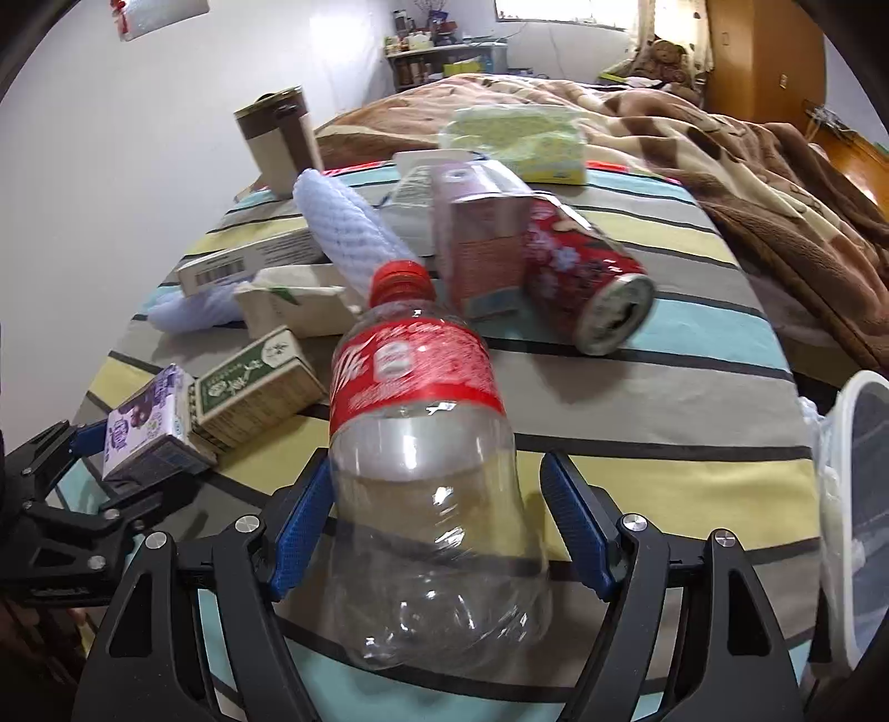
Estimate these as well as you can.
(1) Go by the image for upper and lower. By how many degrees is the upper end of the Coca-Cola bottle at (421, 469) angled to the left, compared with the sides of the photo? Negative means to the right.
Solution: 6
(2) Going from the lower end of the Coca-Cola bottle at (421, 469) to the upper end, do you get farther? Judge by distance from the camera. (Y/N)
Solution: Y
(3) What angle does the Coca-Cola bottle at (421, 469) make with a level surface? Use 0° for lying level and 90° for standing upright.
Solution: 12°
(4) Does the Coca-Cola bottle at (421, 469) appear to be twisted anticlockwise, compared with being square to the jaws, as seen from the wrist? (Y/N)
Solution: Y
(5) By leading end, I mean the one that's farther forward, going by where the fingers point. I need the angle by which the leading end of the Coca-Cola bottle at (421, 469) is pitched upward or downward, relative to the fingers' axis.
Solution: 50° up
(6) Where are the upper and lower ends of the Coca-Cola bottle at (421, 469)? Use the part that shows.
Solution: (401, 260) and (448, 673)
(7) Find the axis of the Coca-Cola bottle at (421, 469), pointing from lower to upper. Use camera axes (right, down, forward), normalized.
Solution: x=-0.13, y=-0.89, z=0.44
